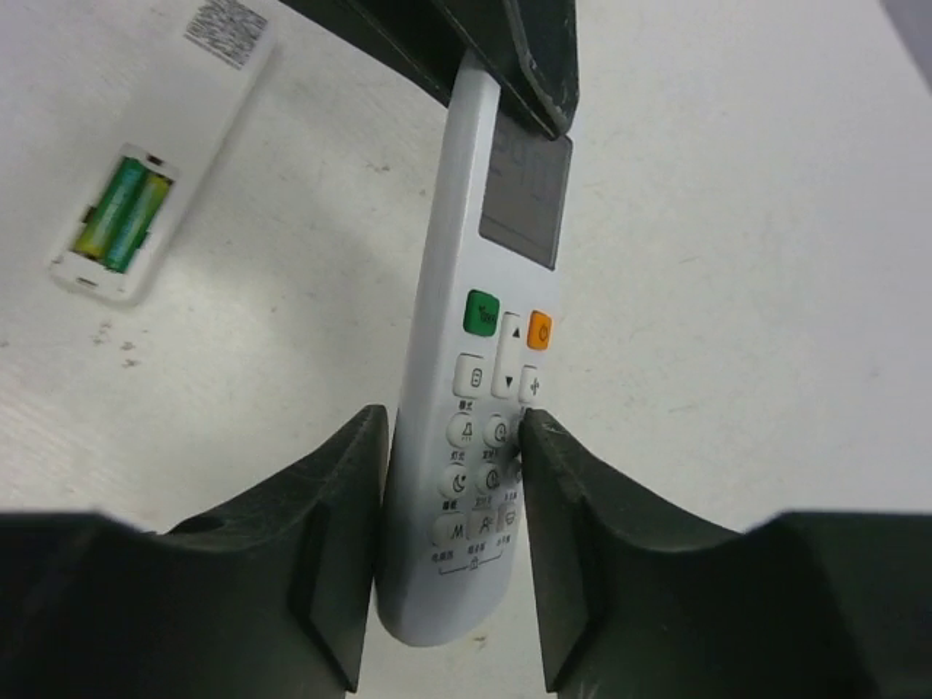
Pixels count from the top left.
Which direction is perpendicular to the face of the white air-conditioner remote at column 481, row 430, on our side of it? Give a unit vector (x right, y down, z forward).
[0.70, 0.09, -0.71]
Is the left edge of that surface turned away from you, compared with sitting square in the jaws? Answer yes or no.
no
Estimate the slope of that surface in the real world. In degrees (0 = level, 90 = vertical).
21 degrees
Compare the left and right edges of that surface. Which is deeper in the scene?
right
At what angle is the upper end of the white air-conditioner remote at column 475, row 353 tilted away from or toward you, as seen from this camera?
1 degree away
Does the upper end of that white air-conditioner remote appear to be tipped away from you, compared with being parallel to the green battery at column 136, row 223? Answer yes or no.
no
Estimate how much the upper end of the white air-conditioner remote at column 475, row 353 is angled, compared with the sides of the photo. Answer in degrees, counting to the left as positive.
-7
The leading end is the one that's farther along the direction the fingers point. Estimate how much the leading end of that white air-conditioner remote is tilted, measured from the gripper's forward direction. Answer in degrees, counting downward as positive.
-39
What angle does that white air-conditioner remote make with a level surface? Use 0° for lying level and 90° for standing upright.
3 degrees
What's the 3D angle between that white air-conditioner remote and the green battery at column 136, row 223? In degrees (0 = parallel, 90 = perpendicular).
18 degrees
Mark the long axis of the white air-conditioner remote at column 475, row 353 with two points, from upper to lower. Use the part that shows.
column 513, row 60 and column 436, row 648
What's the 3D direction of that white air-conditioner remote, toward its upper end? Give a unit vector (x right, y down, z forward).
[0.13, -0.99, 0.02]
